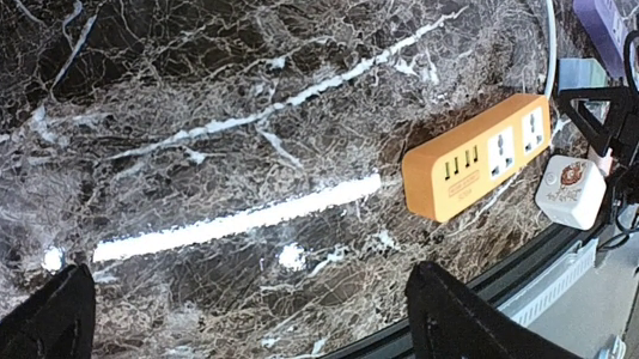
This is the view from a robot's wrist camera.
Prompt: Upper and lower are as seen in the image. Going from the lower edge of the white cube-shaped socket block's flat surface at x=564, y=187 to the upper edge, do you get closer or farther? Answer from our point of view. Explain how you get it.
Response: Normal (right, down, forward): [-0.71, -0.47, -0.53]
Result: Farther

